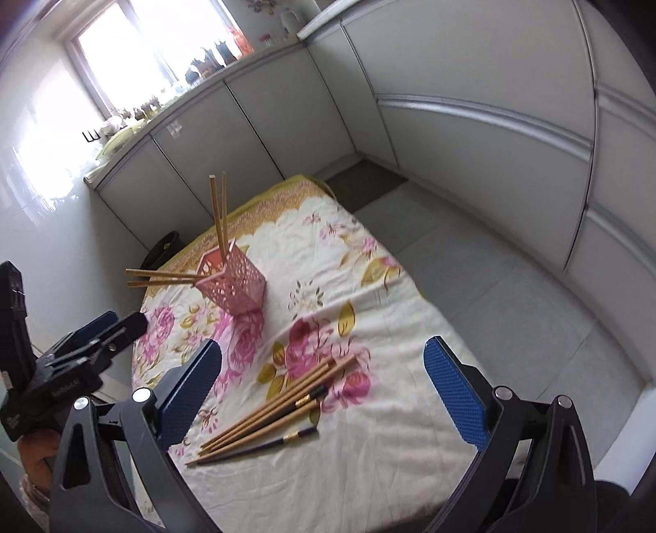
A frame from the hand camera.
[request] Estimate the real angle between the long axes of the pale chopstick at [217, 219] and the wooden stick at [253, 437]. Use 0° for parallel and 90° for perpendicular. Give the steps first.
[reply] Ends: upper [212, 174]; lower [225, 263]
Axis, lower to upper (right, down, forward): [0.05, -0.84, -0.54]
Other ends: right [317, 402]; left [186, 465]
Other axis, left to right: [0.81, -0.58, 0.06]
Result: 60 degrees
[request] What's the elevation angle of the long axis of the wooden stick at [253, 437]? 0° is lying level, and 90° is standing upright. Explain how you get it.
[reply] Ends: right [317, 402]; left [186, 465]
Axis, left to right (right, down, forward): [0.81, -0.58, 0.06]
Up: [-0.40, -0.64, -0.66]
Result: 1 degree
